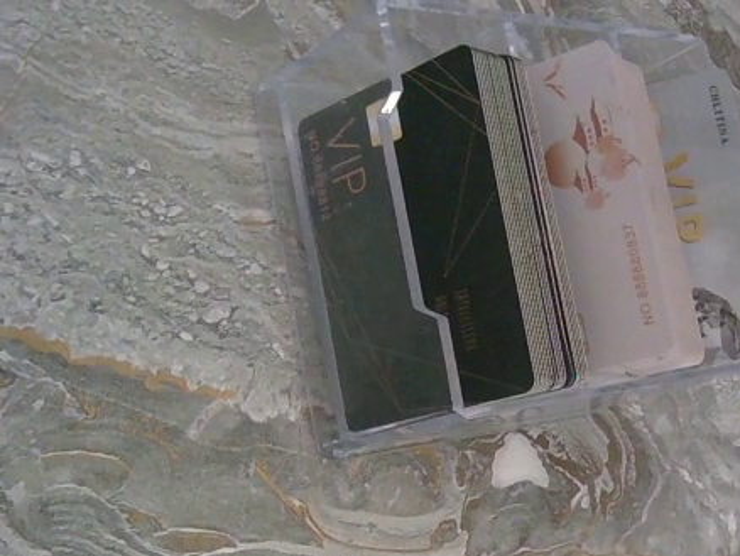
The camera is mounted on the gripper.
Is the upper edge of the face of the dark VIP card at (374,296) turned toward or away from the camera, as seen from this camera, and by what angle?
6 deg away from the camera
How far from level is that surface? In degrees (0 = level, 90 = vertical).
74 deg
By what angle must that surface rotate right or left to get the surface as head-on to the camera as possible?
turn it 52 deg right
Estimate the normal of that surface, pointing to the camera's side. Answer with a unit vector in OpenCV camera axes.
x=-0.79, y=-0.09, z=-0.61
